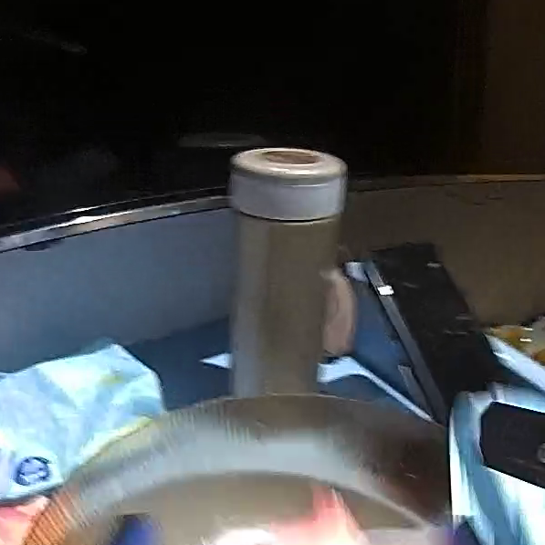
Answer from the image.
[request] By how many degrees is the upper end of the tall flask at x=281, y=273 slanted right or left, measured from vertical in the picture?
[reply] right by 4°
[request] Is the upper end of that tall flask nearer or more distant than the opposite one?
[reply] nearer
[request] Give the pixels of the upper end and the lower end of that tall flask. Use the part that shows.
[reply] x=291, y=148 and x=273, y=399
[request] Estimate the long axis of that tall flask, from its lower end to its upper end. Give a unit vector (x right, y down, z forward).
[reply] (0.05, -0.90, -0.43)
